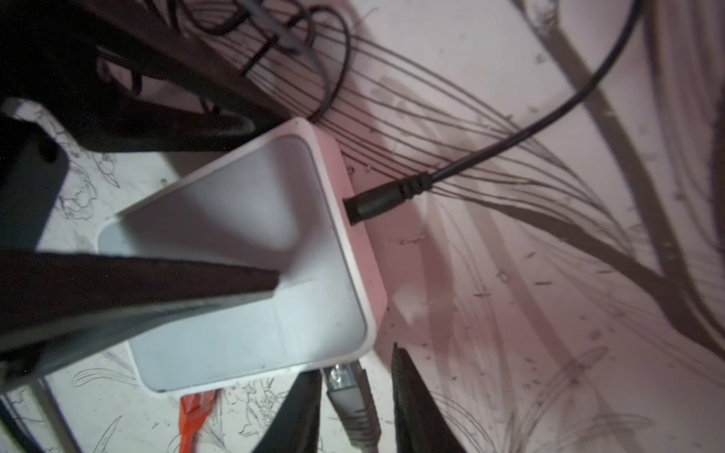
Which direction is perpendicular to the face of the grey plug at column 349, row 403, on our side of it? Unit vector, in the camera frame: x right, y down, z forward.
x=-0.15, y=0.17, z=-0.97
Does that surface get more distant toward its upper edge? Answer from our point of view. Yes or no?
no
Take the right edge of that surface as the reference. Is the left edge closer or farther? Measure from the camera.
farther
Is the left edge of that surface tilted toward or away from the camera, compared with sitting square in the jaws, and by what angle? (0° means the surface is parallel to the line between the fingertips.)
11 degrees away
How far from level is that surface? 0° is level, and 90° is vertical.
5 degrees
